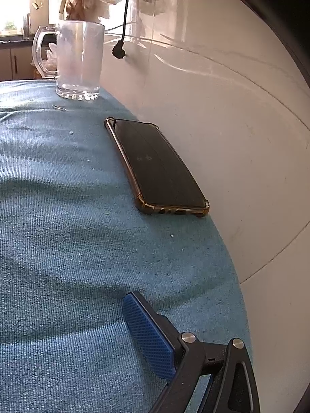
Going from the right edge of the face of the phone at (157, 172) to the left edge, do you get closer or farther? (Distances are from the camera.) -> closer
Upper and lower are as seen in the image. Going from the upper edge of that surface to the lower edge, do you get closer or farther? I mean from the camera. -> closer
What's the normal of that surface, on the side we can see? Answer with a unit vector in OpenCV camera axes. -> [0.37, -0.65, -0.66]
